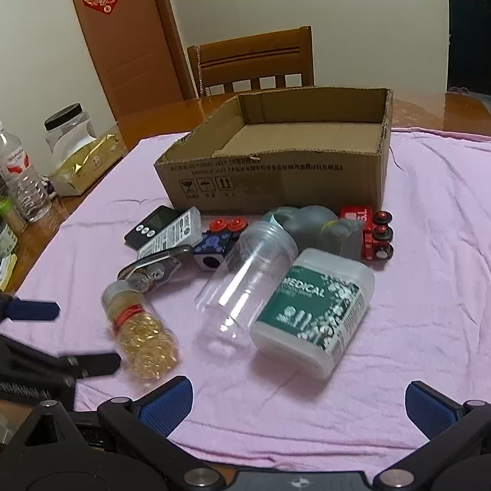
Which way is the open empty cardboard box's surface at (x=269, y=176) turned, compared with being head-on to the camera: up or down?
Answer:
down
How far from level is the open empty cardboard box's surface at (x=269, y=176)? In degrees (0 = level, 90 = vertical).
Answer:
89 degrees
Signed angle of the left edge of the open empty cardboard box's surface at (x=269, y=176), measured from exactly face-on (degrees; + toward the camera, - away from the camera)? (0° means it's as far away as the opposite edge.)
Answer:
-21
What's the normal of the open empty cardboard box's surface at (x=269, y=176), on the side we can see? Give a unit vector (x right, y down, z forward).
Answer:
[-0.34, 0.69, -0.64]
